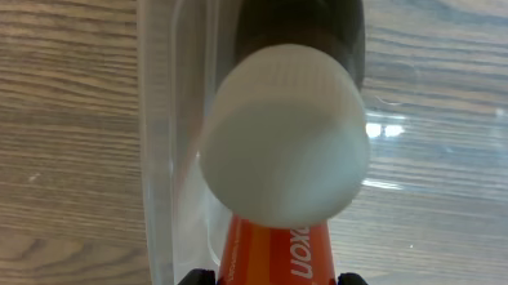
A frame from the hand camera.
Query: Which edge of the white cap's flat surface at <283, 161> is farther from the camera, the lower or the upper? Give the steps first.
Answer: Normal (right, down, forward): [-0.14, 0.50, -0.85]
Result: The lower edge
